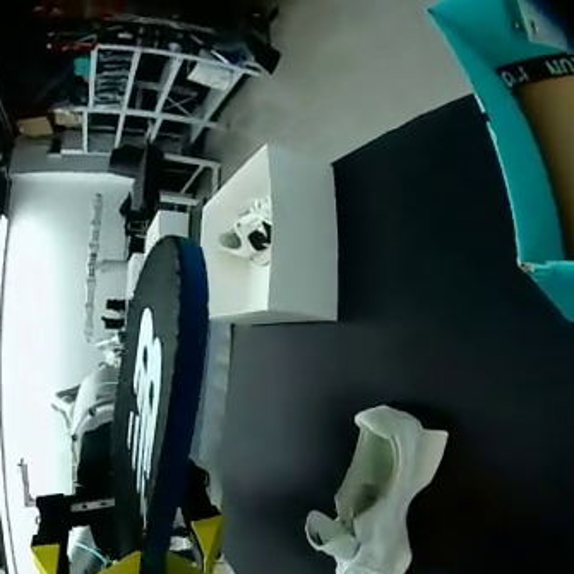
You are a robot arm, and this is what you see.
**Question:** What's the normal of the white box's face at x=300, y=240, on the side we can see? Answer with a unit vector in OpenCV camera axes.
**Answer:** x=0.57, y=-0.12, z=-0.81

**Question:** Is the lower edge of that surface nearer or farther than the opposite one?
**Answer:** Nearer

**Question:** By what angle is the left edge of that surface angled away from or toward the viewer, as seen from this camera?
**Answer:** 38° toward the viewer

